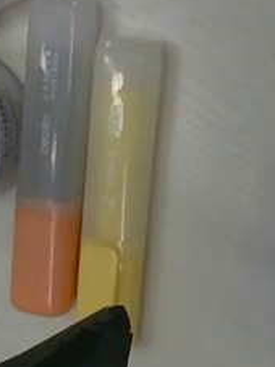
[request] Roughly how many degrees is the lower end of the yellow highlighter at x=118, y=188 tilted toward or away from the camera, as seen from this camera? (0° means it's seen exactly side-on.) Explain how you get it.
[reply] Ends: lower x=103, y=339; upper x=133, y=37
Axis, upper to lower (right, down, forward): x=-0.11, y=0.99, z=0.09
Result: away from the camera by 6°
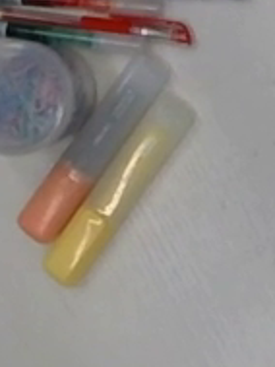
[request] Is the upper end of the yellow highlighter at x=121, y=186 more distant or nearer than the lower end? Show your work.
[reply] Ends: upper x=182, y=100; lower x=55, y=279
Axis, lower to upper (right, down, forward): x=0.58, y=-0.80, z=-0.14
Result: nearer
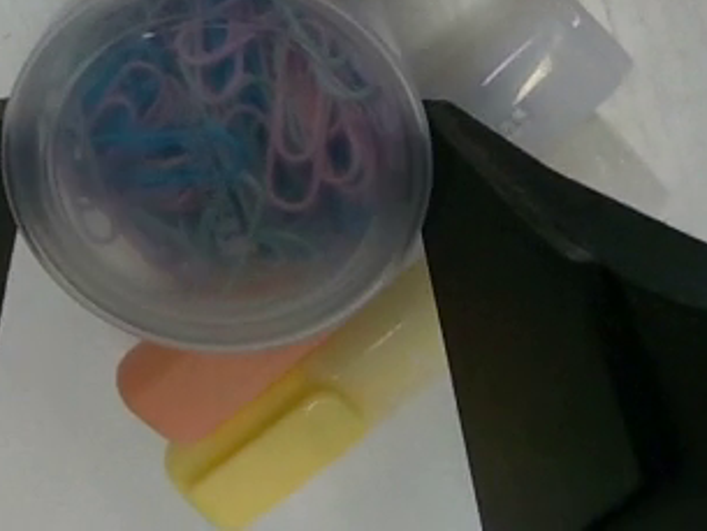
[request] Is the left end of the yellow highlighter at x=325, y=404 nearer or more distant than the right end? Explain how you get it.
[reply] Ends: left x=190, y=513; right x=452, y=300
Axis, right to left (right, down, forward): x=-0.74, y=0.61, z=0.28
Result: more distant
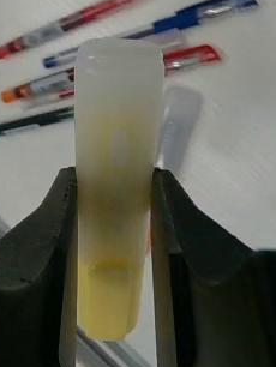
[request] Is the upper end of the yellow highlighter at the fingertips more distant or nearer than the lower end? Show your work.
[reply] Ends: upper x=116, y=37; lower x=109, y=340
Axis, lower to upper (right, down, forward): x=0.04, y=-0.87, z=-0.49
Result: nearer
